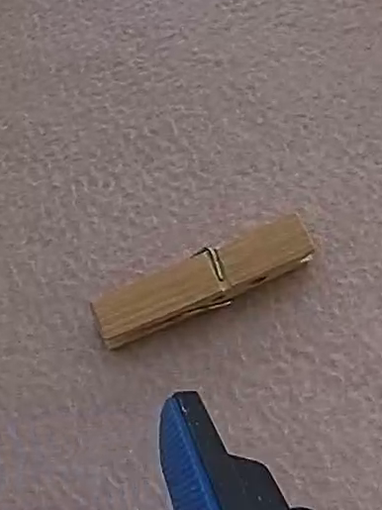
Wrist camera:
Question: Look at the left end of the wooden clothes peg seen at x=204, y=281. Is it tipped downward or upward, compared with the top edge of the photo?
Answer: down

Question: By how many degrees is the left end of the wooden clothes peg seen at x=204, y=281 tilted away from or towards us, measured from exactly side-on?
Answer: 2° towards

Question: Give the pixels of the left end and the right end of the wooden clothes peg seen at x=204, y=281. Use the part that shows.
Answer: x=97, y=326 and x=309, y=234

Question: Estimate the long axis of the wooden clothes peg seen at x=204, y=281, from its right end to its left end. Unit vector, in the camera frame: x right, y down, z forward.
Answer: x=-0.92, y=0.40, z=-0.03

